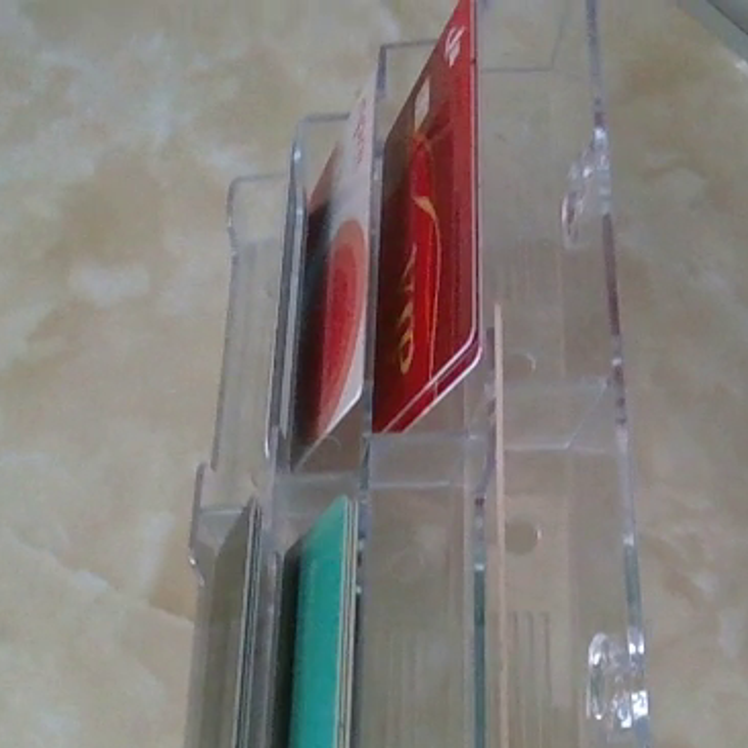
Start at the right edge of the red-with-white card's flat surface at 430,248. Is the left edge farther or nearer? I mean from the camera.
farther

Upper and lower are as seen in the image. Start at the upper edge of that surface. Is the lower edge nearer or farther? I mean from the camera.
nearer

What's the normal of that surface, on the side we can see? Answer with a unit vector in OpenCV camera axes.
(-0.93, -0.21, -0.31)

